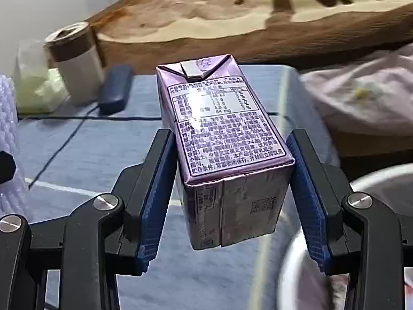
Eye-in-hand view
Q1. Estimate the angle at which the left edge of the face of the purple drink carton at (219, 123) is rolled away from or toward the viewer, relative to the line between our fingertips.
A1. 1 degree toward

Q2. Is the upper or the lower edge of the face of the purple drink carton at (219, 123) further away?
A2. upper

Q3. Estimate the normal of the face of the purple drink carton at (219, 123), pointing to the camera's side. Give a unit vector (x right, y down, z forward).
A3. (-0.02, -0.64, -0.77)

